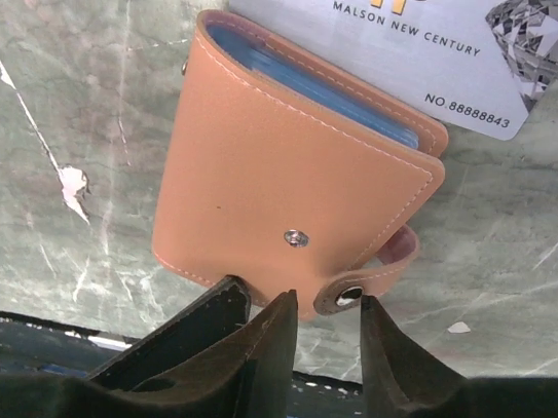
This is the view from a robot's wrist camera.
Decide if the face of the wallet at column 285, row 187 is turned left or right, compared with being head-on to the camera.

Left.

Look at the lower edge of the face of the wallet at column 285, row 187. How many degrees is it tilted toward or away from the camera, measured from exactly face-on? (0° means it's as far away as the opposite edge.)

Away by 43 degrees.

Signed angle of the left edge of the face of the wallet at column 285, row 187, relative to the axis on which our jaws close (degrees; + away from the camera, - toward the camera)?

13

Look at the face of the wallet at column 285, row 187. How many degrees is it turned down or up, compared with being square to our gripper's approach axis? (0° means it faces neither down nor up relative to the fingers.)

Up by 1 degree.

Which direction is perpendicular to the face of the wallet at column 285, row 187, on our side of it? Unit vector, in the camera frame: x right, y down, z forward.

(-0.32, 0.68, -0.66)

